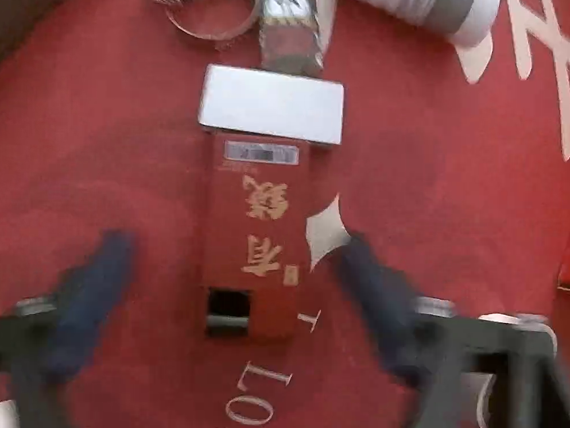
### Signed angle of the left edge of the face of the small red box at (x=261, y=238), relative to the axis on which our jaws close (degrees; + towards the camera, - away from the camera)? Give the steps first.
Normal (right, down, forward): [0.14, -0.02, -0.99]
Line between the fingertips: [0.99, -0.01, 0.14]
Result: 0

